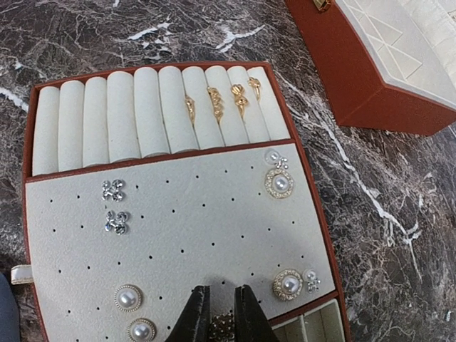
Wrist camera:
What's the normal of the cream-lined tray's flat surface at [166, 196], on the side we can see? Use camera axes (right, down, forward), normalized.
x=0.23, y=-0.35, z=-0.91
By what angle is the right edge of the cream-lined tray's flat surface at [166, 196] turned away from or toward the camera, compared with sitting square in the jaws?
Away from the camera by 13 degrees
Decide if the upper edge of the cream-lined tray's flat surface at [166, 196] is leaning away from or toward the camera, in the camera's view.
Away from the camera
